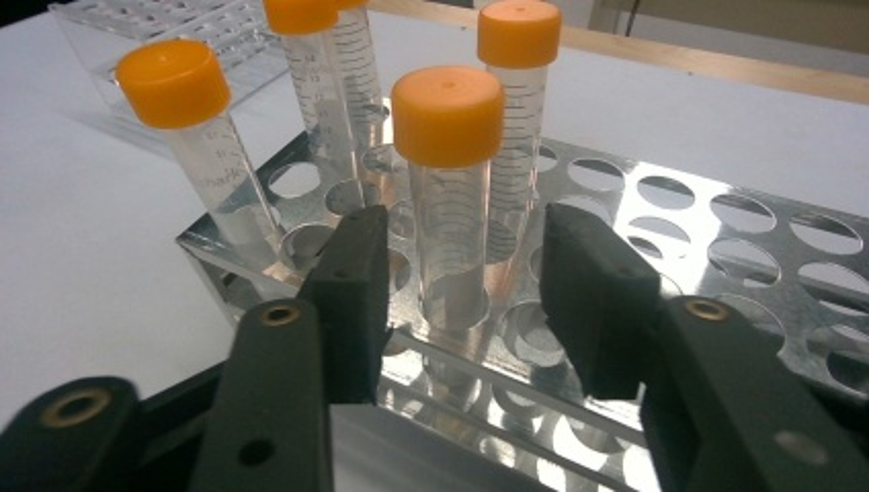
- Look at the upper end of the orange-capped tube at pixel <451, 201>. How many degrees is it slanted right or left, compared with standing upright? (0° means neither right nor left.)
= 2° left
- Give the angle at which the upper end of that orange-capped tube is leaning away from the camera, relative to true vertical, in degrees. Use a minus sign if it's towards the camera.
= 4
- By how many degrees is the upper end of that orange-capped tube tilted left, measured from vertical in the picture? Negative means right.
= 1
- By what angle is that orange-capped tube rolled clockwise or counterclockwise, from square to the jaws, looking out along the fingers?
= 3° counterclockwise
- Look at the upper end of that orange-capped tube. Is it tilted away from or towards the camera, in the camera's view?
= Towards the camera
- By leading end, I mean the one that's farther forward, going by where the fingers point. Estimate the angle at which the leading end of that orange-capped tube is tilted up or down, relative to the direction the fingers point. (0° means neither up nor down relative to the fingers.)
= 65° down
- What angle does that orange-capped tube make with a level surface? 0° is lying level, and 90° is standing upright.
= 85°
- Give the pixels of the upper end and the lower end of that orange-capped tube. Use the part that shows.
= <449, 67> and <453, 329>
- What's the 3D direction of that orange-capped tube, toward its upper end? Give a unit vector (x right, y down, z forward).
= [-0.04, -0.73, -0.68]
